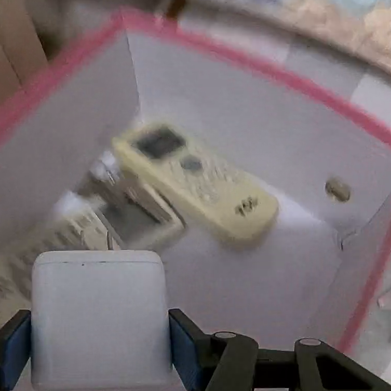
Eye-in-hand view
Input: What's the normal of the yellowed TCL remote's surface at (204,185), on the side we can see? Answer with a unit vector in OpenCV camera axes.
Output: x=0.09, y=-0.55, z=-0.83
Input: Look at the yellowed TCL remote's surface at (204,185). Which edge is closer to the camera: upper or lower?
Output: the lower edge
